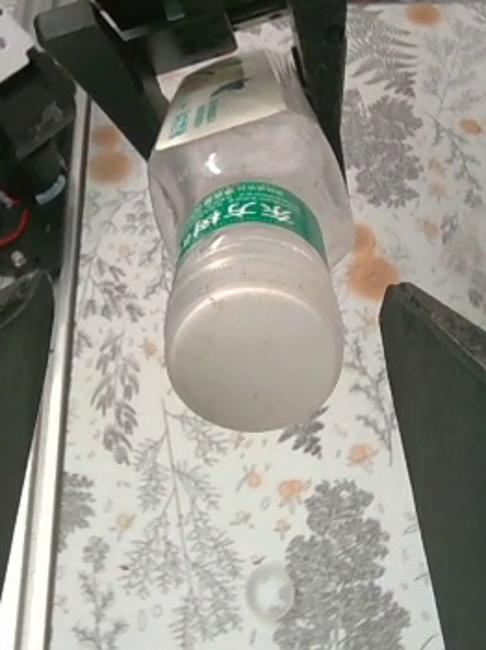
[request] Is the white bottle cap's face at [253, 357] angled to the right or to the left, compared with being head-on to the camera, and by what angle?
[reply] right by 4°
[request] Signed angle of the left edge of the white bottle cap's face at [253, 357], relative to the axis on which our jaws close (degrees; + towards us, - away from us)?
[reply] 2
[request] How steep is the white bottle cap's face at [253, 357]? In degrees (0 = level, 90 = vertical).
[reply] 58°
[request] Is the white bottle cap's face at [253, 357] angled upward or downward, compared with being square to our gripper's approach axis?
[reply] up
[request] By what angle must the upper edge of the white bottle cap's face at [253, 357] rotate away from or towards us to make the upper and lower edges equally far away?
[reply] turn it away from us by 34°
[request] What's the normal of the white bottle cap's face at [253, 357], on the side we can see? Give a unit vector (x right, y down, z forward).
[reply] (0.05, 0.52, -0.86)
